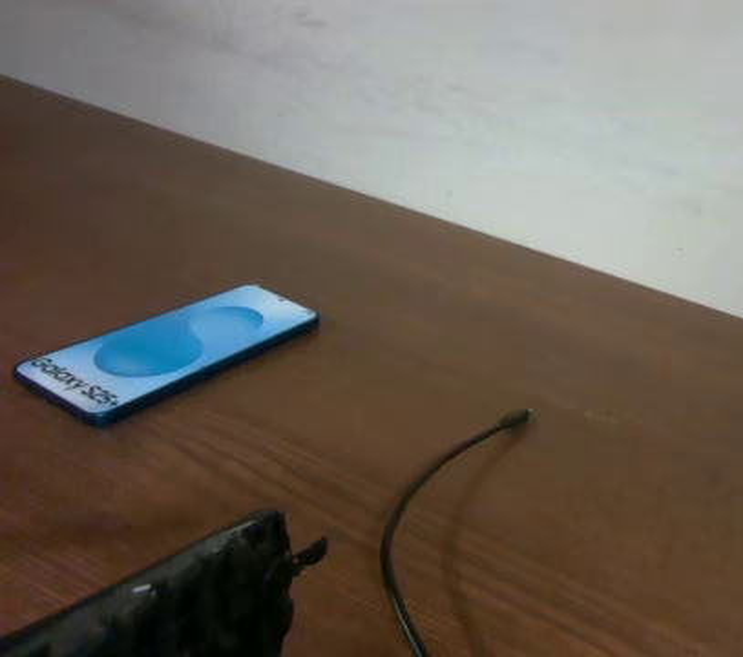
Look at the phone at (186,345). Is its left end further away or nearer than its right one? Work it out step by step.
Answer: Ends: left (33,408); right (308,295)
Axis, right to left (right, down, forward): (-0.67, 0.37, -0.65)
Result: nearer
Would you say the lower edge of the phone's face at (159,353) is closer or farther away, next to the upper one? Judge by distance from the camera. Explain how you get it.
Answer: Normal (right, down, forward): (0.03, -0.86, -0.51)
Result: closer
